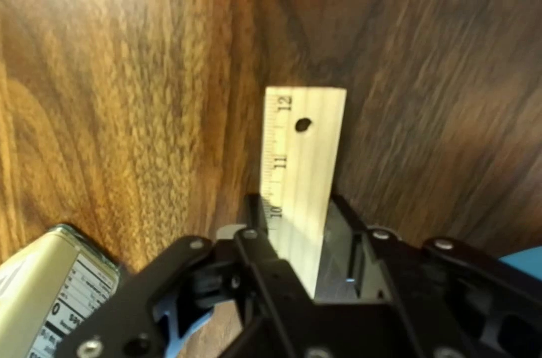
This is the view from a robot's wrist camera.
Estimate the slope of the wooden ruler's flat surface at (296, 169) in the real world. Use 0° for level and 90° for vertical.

3 deg.

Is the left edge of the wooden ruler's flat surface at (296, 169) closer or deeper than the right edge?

Closer.

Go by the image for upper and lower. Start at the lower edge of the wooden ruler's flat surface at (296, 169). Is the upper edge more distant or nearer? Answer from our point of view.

Nearer.

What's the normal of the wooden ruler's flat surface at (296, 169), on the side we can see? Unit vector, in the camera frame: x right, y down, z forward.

(0.14, 0.43, -0.89)

